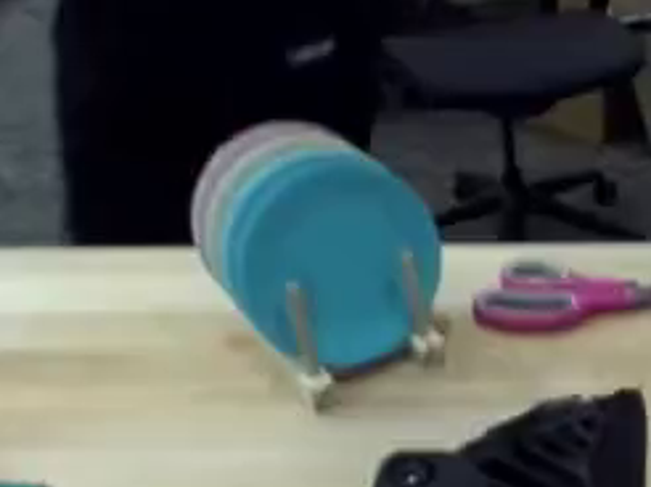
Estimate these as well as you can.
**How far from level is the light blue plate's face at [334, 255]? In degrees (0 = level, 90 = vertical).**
79 degrees

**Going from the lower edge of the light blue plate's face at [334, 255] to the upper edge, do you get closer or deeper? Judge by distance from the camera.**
closer

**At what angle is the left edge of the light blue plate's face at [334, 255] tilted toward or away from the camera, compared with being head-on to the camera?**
21 degrees toward the camera

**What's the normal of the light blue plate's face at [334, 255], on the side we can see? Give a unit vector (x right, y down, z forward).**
(0.35, 0.19, -0.92)

